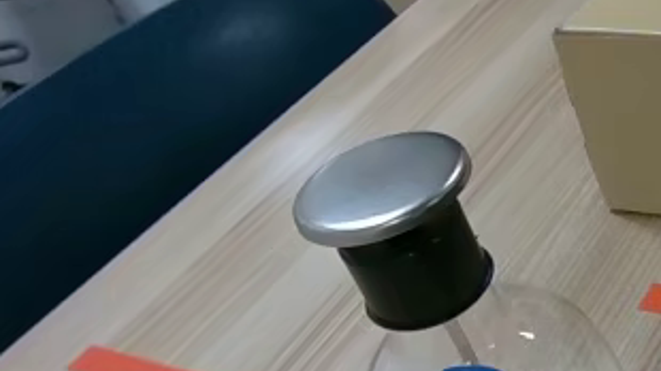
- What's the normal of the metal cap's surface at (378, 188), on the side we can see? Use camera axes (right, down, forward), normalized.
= (-0.40, -0.79, -0.47)
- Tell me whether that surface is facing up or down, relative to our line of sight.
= up
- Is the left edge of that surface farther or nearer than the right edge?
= farther
